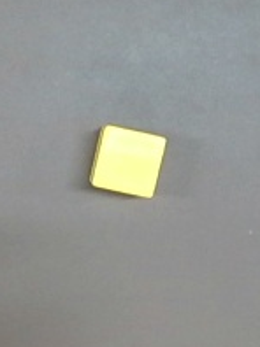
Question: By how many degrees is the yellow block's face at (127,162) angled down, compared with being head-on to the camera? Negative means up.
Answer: 4

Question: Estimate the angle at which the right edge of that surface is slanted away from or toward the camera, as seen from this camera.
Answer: 6° away from the camera

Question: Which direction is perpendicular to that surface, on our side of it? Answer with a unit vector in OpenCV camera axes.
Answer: [0.11, 0.08, -0.99]

